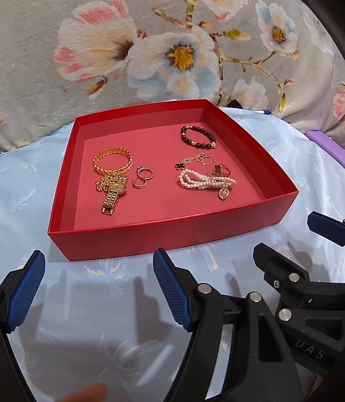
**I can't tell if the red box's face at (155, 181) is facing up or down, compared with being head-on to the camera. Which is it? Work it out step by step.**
Normal (right, down, forward): [0.06, -0.66, -0.75]
Result: Up

